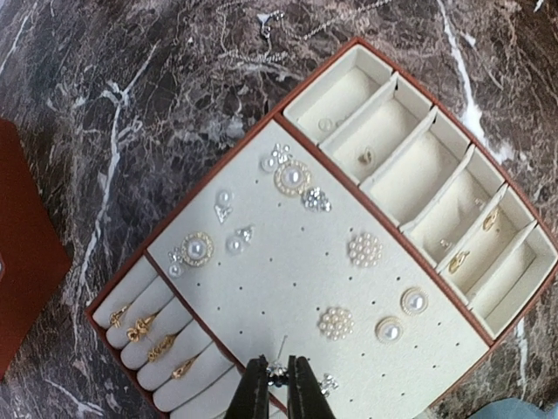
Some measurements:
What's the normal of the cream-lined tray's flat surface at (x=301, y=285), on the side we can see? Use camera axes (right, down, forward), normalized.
x=-0.17, y=-0.10, z=-0.98
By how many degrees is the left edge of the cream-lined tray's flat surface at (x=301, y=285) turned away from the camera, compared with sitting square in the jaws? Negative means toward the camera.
10
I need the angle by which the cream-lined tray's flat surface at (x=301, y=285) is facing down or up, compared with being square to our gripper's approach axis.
up by 29°
